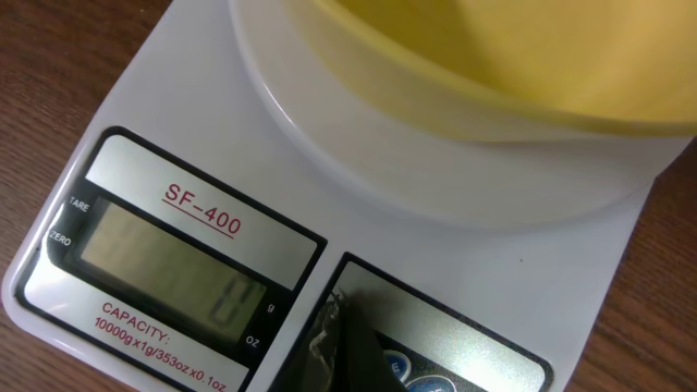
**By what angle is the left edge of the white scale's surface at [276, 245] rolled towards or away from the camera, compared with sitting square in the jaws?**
Towards by 2 degrees

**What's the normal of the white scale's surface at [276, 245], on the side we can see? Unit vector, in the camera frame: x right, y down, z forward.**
(0.03, -0.02, -1.00)

